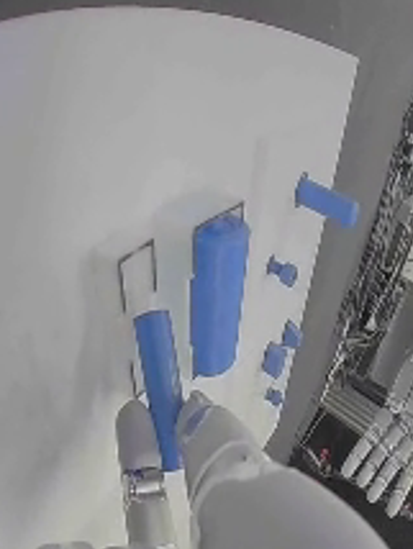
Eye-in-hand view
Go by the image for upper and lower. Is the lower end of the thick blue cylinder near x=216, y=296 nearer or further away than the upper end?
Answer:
Further away.
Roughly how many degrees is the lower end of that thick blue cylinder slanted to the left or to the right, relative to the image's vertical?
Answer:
To the left by 2 degrees.
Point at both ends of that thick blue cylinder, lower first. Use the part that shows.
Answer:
x=213, y=377 and x=220, y=214
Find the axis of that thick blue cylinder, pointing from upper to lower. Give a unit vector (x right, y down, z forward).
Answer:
(-0.02, 0.89, 0.45)
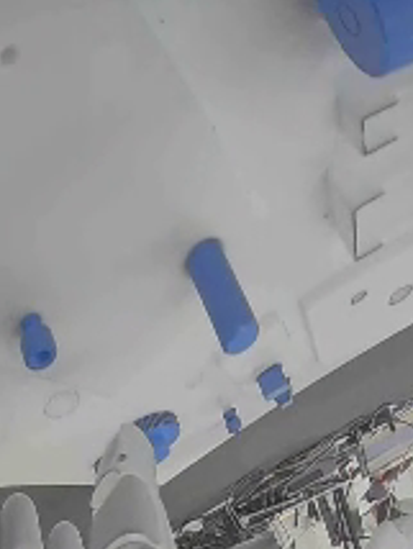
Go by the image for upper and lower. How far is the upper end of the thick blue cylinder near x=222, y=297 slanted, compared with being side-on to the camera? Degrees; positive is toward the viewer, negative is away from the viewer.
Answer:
-32
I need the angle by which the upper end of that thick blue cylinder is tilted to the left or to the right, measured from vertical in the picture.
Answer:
To the left by 25 degrees.
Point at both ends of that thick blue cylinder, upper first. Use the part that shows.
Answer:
x=197, y=244 and x=245, y=349
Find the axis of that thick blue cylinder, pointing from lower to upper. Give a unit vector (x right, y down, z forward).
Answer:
(-0.40, -0.72, 0.57)
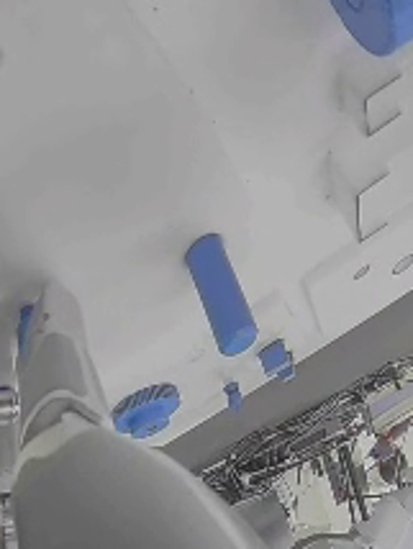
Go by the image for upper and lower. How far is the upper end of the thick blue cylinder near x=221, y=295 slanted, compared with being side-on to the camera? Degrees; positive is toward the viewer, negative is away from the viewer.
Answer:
-28
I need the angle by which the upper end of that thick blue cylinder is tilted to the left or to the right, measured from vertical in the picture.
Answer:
To the left by 22 degrees.
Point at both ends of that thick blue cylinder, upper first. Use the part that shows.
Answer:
x=198, y=241 and x=243, y=350
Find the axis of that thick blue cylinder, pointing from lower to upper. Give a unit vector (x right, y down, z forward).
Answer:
(-0.39, -0.76, 0.52)
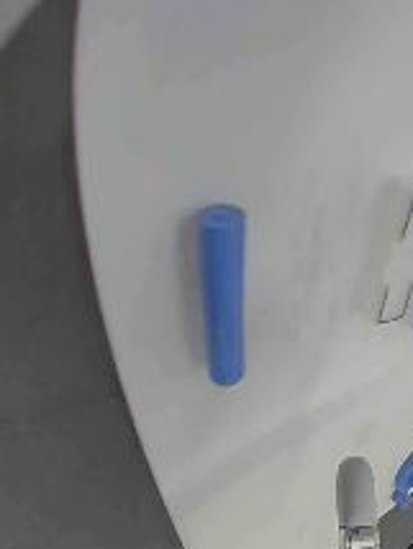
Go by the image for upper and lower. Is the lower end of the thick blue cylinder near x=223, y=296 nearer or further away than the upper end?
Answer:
Further away.
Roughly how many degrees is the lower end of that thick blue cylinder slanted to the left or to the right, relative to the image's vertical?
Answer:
0 degrees.
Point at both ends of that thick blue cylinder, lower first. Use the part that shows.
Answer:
x=227, y=384 and x=225, y=205
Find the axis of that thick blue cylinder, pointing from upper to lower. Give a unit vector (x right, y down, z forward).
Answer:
(0.06, 0.88, 0.48)
